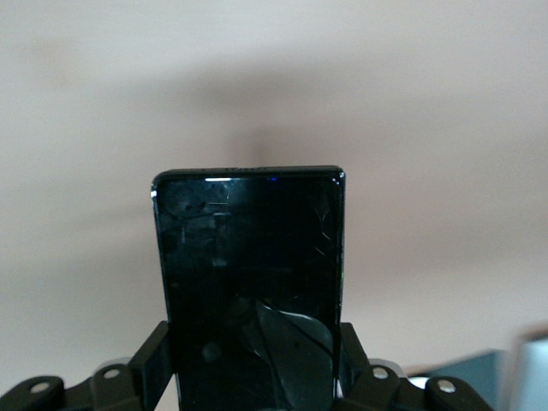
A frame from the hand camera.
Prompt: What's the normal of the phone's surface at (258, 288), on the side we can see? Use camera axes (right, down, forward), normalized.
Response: x=-0.04, y=0.23, z=-0.97

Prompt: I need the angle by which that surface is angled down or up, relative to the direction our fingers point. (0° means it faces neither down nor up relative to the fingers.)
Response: 9 degrees down.

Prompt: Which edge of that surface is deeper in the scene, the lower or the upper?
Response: The lower edge.

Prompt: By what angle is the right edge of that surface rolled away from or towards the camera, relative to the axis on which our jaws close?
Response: 2 degrees towards the camera.

